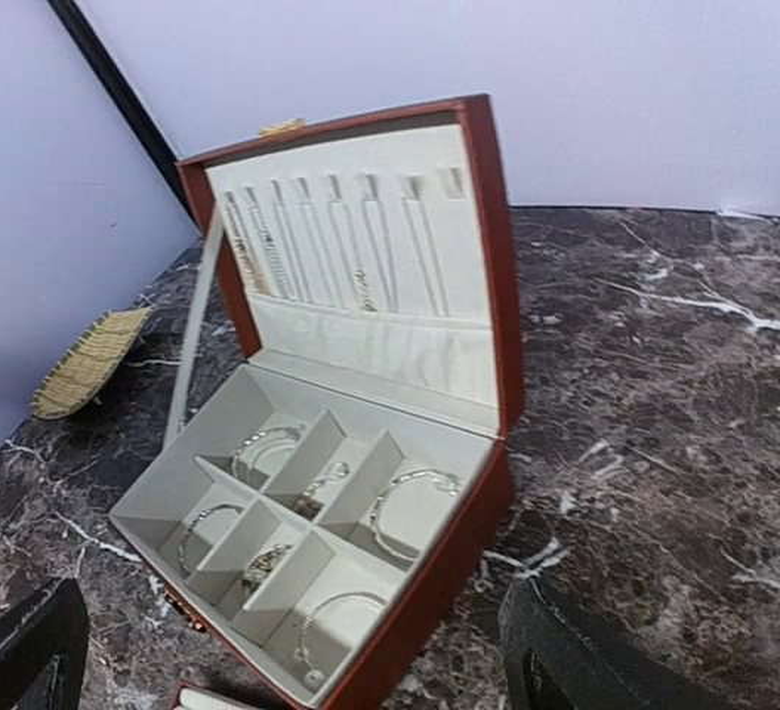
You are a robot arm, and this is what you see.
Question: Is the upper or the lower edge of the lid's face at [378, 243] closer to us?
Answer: the upper edge

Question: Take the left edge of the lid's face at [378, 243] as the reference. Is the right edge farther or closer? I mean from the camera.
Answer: closer

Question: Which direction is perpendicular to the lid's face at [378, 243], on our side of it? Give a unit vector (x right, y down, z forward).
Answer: x=-0.59, y=0.50, z=-0.64

